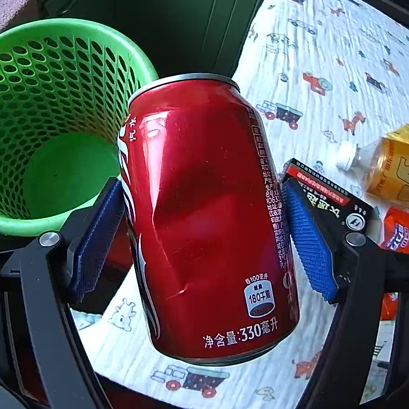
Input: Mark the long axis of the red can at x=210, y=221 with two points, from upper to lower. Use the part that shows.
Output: x=189, y=74 and x=232, y=364
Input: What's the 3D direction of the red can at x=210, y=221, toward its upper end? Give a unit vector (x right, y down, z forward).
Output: [-0.14, -0.99, 0.06]
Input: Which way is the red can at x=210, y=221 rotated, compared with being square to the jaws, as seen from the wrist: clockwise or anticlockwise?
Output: Anticlockwise.
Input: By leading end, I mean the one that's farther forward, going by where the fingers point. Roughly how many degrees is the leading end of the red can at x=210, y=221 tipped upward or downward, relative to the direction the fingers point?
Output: 51° upward.
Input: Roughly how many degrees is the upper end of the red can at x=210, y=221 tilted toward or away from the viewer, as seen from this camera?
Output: 0°.
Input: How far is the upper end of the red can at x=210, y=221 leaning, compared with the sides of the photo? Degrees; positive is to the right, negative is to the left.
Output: -9
